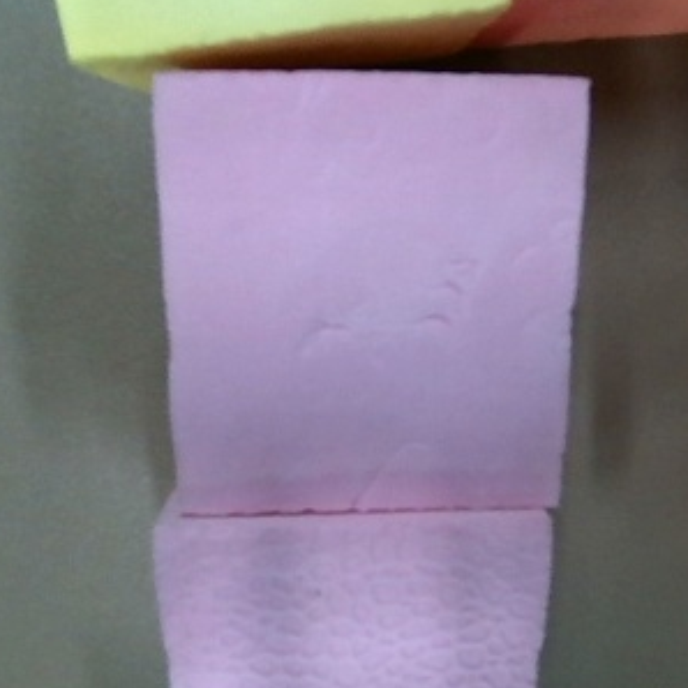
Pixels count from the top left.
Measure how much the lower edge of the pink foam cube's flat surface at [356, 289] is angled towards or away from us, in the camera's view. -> 11 degrees away from us
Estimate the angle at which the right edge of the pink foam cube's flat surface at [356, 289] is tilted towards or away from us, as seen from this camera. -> 2 degrees away from us
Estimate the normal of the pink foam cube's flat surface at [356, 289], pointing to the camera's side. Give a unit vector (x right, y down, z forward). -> x=0.02, y=0.24, z=-0.97
